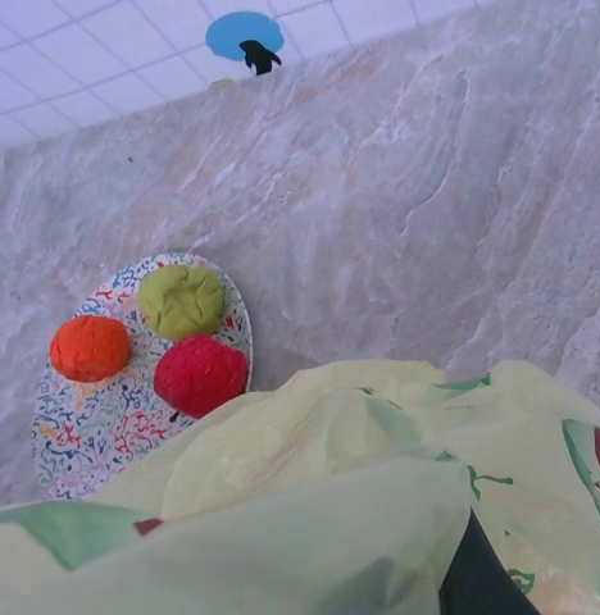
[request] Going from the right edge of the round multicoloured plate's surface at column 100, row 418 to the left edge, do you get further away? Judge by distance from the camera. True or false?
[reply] true
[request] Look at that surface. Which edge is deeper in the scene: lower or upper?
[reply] the upper edge
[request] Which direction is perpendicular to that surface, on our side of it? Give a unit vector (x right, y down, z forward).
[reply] [-0.52, -0.32, -0.79]
